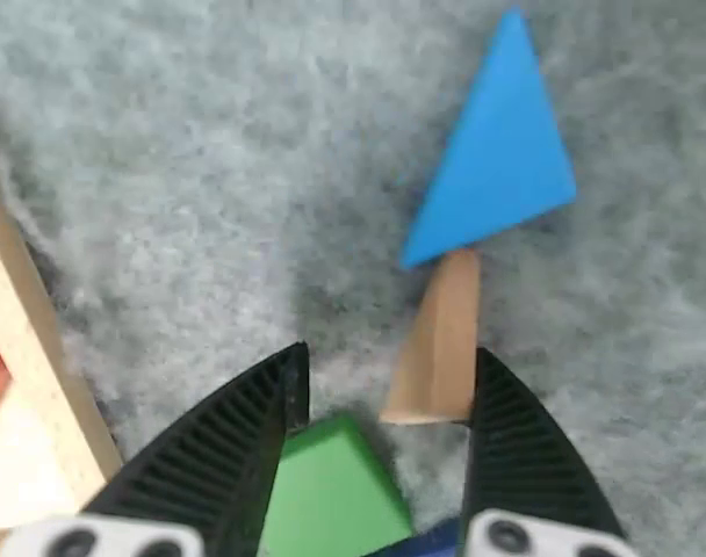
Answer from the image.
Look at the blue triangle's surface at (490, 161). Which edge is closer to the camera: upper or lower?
upper
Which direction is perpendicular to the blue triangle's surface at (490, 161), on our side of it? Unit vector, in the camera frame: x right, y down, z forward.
[0.00, 0.40, -0.92]
